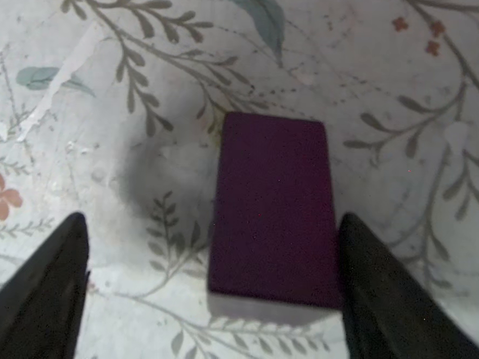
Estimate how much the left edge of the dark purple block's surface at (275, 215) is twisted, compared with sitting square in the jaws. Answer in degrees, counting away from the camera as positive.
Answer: -2
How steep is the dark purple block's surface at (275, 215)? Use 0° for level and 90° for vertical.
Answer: 47 degrees.
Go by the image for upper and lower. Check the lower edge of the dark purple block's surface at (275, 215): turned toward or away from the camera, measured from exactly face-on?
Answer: Toward.
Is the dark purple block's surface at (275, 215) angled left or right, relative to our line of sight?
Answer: Right.
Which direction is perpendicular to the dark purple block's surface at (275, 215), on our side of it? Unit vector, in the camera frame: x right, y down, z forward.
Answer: [0.09, -0.38, -0.92]
